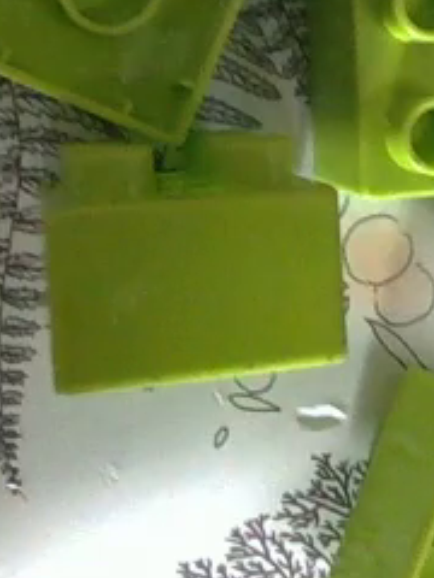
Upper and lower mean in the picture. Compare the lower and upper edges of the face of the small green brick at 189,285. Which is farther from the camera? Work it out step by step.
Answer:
Normal (right, down, forward): [0.20, 0.19, -0.96]
Result: lower
